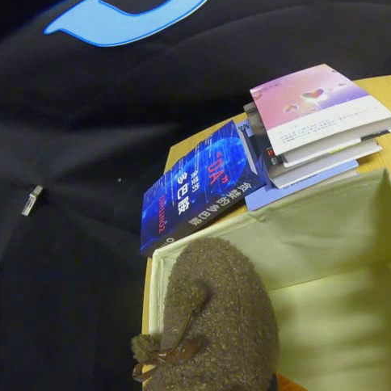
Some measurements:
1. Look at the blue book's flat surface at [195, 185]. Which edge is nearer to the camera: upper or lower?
lower
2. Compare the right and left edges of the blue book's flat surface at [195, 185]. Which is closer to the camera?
right
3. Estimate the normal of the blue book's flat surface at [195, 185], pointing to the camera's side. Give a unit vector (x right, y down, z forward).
(-0.76, -0.40, -0.52)
